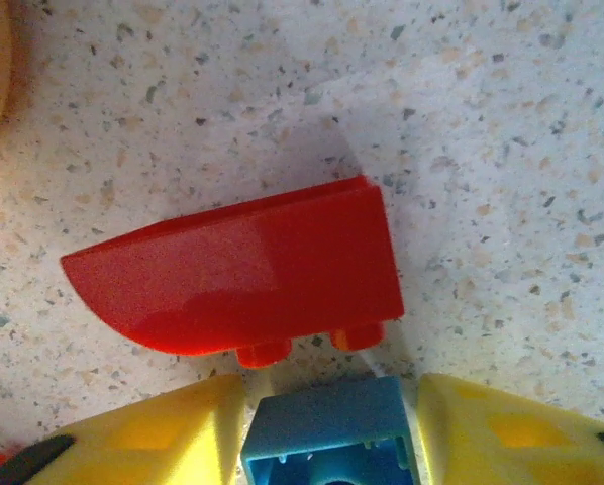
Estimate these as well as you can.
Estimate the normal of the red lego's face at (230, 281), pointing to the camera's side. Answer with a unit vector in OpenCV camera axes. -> [-0.12, 0.24, -0.96]
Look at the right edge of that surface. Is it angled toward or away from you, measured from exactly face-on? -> Toward.
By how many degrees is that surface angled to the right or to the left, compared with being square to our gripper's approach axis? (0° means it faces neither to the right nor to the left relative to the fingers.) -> 3 deg left.
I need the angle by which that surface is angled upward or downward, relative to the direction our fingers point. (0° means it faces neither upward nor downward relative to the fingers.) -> 12 deg up.
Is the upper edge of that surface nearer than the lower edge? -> Yes.
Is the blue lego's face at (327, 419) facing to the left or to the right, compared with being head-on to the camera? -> Left.
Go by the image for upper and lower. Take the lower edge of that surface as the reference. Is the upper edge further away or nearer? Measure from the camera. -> Further away.
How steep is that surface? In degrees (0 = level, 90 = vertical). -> 87 deg.
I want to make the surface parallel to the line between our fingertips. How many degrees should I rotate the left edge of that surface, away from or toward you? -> Turn it 12 deg toward me.
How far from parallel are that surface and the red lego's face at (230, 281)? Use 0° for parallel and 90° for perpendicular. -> 85 deg.
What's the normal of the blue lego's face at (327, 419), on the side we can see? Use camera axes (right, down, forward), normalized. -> [-0.23, -0.97, -0.12]
